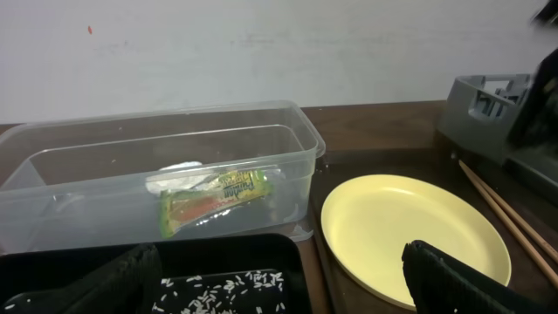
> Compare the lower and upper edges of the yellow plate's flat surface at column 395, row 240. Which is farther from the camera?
the upper edge
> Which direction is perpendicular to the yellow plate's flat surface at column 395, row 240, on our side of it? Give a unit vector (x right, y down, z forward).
x=0.01, y=-0.84, z=-0.54
